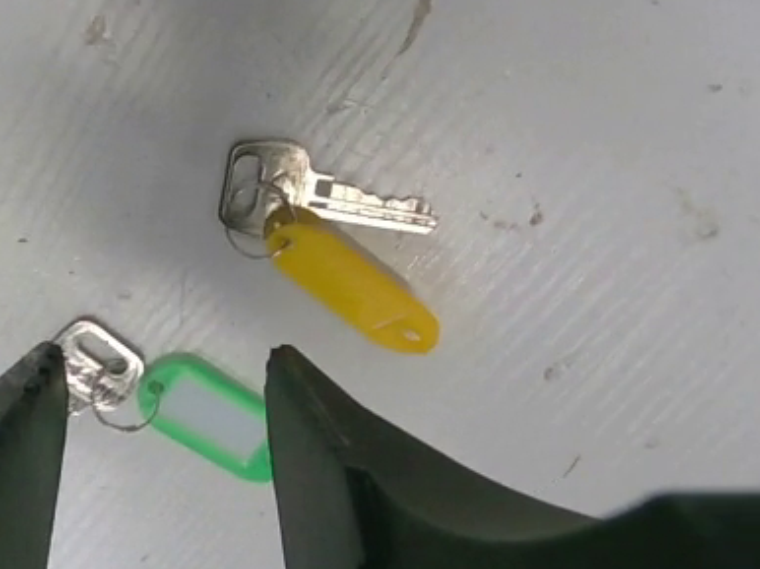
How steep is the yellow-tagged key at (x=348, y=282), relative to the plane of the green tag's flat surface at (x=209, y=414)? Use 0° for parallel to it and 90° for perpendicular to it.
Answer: 2 degrees
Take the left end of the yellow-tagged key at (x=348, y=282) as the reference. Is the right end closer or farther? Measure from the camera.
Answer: Farther
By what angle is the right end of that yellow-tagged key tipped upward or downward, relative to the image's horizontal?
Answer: 39 degrees downward
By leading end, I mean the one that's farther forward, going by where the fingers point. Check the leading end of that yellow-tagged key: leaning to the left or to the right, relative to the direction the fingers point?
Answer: To the left
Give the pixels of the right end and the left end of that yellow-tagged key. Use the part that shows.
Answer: (x=431, y=348) and (x=268, y=218)
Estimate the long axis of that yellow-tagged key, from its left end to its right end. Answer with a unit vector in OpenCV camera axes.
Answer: (0.72, 0.60, 0.33)
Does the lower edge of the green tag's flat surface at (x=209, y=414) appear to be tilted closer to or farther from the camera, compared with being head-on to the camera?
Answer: Farther from the camera
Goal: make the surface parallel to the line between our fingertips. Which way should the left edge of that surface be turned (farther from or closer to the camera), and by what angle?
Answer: Turn it 3 degrees closer to the camera
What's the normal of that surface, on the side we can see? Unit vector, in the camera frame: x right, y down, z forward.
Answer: (0.19, 0.34, -0.92)
